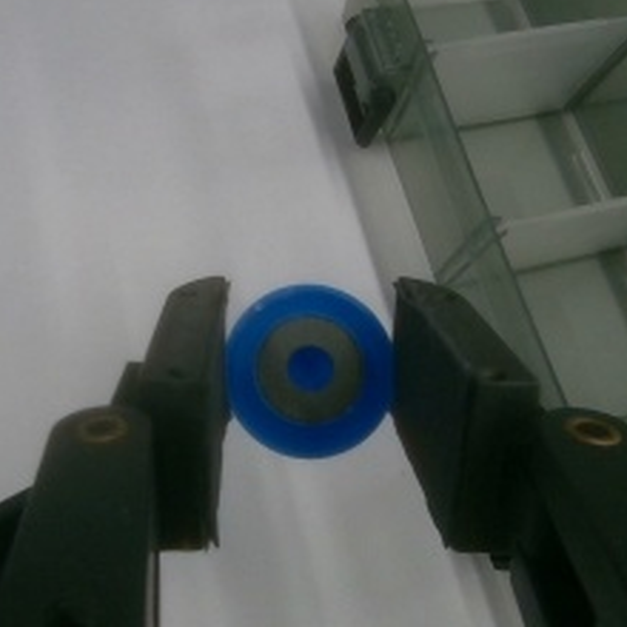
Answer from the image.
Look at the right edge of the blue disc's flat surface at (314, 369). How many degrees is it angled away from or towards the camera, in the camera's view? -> 1° away
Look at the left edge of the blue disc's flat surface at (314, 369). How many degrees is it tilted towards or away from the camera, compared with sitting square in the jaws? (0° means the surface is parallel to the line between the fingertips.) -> 5° away
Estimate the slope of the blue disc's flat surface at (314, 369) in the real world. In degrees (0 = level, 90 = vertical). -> 19°
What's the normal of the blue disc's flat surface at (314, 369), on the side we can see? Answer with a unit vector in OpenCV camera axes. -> [0.02, 0.00, -1.00]
